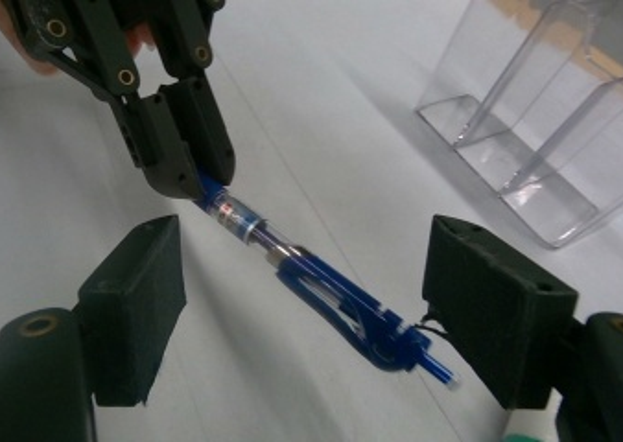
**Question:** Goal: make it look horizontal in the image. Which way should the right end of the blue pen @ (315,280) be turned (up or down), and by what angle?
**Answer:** turn it 39 degrees up

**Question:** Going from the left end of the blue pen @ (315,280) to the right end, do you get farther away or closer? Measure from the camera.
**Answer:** closer

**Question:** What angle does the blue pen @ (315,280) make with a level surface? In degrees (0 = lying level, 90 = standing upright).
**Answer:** 7 degrees

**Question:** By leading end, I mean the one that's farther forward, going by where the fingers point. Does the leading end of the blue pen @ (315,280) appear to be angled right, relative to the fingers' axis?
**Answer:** nope

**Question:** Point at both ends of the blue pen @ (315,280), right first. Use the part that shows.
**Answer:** (451,392) and (196,182)

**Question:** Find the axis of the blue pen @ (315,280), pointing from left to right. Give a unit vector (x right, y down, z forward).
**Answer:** x=0.75, y=0.56, z=-0.35

